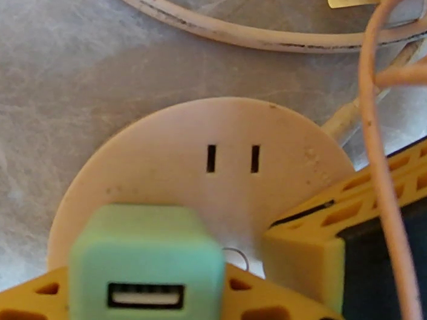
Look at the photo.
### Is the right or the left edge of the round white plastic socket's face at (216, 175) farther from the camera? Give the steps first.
Normal (right, down, forward): [0.21, 0.10, -0.97]
Result: the right edge

